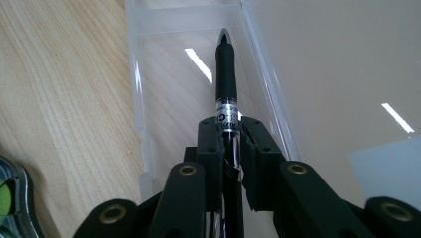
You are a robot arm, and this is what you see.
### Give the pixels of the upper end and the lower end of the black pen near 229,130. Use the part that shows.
222,29 and 237,237

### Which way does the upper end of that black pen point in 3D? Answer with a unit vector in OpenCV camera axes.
[-0.03, -0.92, 0.39]

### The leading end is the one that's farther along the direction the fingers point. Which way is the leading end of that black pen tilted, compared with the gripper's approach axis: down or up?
up

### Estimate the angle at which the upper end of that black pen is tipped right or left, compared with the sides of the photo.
4° left

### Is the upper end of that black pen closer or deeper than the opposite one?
deeper

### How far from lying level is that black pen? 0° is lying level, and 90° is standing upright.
3°

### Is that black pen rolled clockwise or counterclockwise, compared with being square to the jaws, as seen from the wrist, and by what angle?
3° counterclockwise

